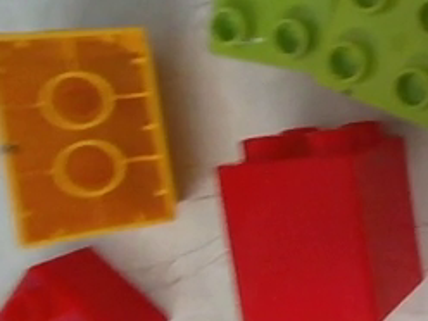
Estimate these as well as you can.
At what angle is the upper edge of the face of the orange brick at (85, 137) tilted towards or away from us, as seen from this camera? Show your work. Normal (right, down, forward): (0.09, 0.10, -0.99)
Result: 4° towards
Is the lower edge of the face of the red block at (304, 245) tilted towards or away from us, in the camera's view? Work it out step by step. Normal (right, down, forward): (-0.57, 0.17, -0.81)
Result: away
